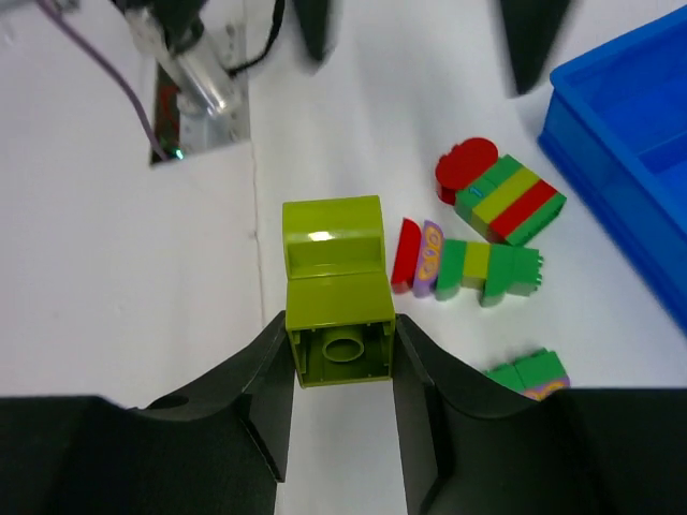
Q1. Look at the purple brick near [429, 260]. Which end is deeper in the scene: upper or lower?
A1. the upper end

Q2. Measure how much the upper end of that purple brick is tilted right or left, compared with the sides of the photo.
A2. right by 11 degrees

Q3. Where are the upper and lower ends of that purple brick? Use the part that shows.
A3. [436, 222] and [422, 297]

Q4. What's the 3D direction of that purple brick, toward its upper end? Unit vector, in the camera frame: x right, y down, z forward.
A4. (0.23, -0.93, 0.29)

